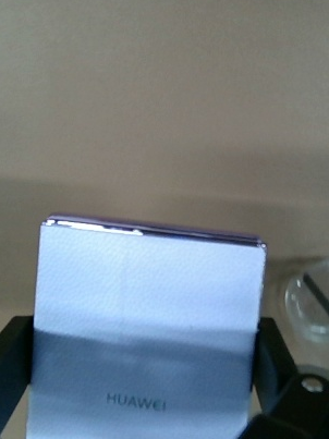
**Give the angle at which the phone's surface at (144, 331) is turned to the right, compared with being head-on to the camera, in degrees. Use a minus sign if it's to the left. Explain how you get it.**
Normal (right, down, forward): (-0.09, 0.10, -0.99)
Result: -8

